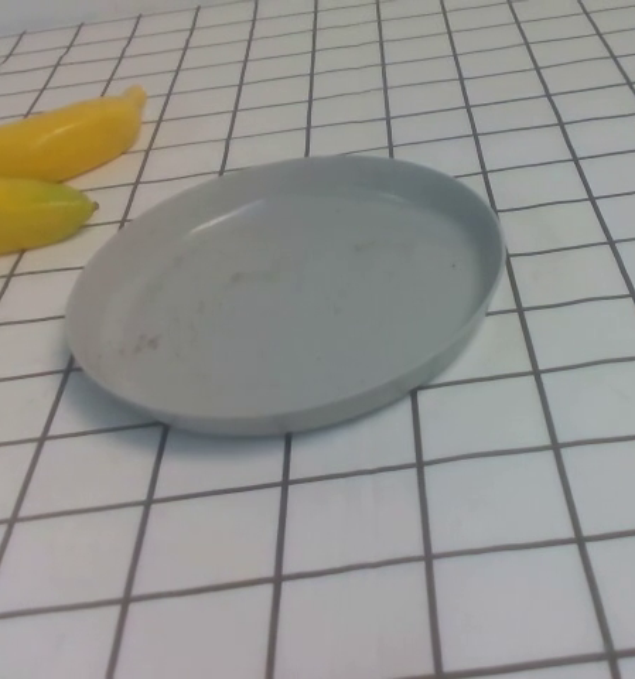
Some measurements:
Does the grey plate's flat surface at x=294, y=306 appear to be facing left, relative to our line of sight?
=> yes
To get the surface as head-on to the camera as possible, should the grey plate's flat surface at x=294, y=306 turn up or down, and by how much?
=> turn it down by 53 degrees
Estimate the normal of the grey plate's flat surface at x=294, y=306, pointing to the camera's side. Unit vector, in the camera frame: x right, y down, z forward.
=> (-0.19, -0.76, -0.62)
